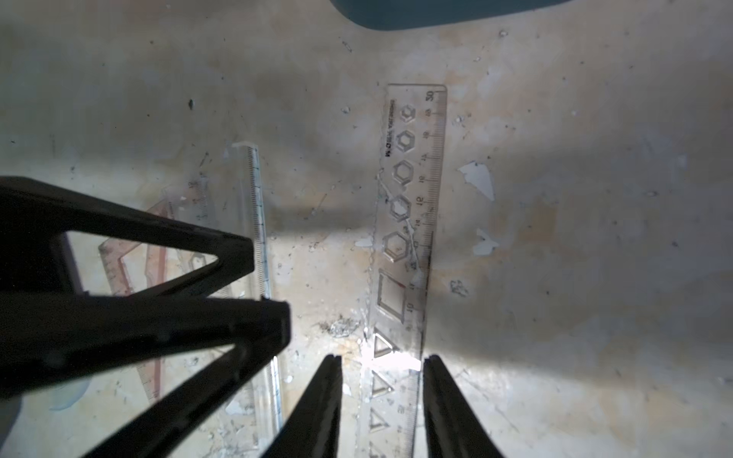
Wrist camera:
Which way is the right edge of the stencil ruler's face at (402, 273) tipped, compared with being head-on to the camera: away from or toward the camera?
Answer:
toward
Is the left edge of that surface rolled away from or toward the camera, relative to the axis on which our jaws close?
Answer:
away
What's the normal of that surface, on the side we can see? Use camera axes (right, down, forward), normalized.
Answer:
(-0.27, 0.04, -0.96)
